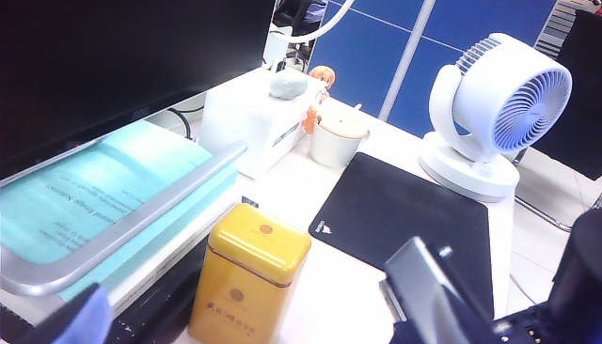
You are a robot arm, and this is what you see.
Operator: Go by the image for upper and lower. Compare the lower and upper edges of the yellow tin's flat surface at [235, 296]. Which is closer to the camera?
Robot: the upper edge
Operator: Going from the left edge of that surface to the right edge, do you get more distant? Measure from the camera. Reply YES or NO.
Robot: NO
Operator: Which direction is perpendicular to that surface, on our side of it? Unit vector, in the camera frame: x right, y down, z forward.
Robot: [-0.35, 0.40, -0.84]
